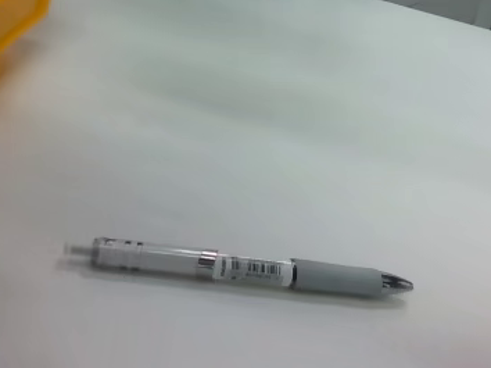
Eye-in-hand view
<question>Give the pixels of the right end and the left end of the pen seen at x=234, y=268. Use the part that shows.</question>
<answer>x=412, y=288 and x=64, y=250</answer>
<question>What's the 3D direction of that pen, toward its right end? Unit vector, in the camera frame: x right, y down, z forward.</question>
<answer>(0.96, 0.11, 0.27)</answer>
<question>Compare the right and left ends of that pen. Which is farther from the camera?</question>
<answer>right</answer>
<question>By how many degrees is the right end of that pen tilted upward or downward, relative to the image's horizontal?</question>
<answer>down by 6°</answer>
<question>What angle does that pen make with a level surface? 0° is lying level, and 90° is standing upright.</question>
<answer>1°</answer>
